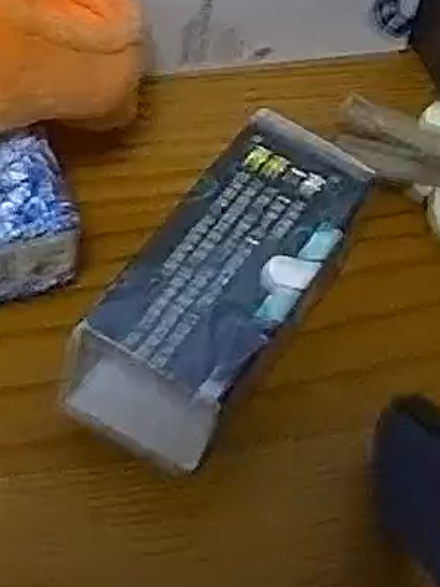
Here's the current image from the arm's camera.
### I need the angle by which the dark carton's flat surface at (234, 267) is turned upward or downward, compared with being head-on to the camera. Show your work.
Normal (right, down, forward): [0.10, -0.57, -0.81]
Result: 36 degrees up

